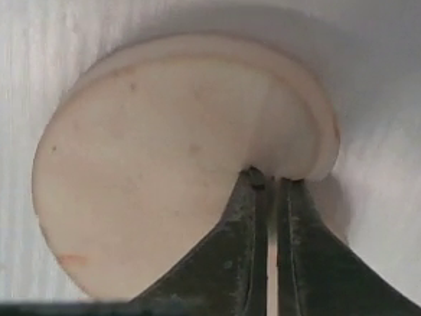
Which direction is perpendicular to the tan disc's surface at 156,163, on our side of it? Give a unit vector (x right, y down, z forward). (-0.19, 0.50, -0.84)
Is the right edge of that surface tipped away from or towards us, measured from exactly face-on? towards us
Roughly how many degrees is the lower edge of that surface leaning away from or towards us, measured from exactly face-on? away from us by 32 degrees
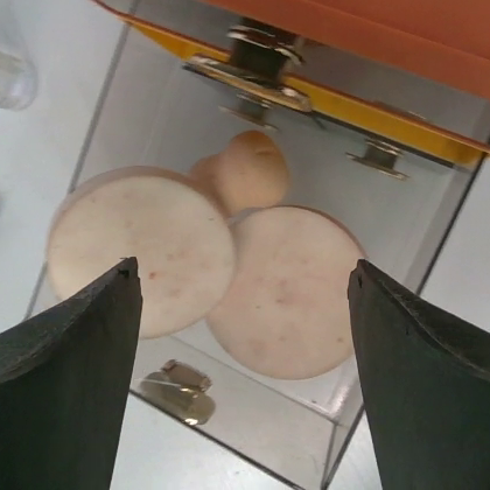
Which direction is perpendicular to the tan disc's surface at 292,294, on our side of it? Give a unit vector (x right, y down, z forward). (-0.23, 0.13, -0.96)
